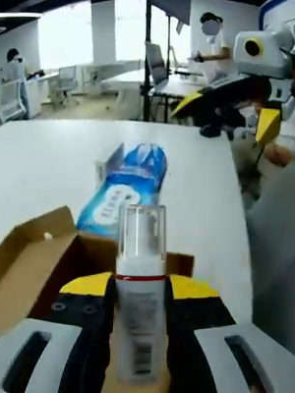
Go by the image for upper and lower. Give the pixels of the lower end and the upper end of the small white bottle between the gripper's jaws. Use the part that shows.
(140, 382) and (142, 205)
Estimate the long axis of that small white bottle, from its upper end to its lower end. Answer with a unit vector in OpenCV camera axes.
(0.00, 0.97, -0.23)
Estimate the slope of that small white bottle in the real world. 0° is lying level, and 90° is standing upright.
37°.
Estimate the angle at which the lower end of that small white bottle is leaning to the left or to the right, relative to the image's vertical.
1° left.
